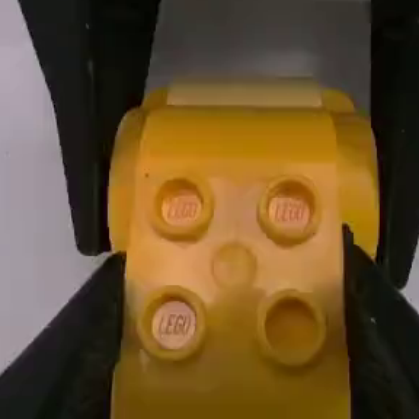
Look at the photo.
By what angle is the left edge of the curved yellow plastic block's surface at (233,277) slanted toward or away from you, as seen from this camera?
2 degrees away
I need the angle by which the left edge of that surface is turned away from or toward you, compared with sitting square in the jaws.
2 degrees away
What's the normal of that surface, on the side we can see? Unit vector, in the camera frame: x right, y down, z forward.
(-0.07, -0.18, -0.98)
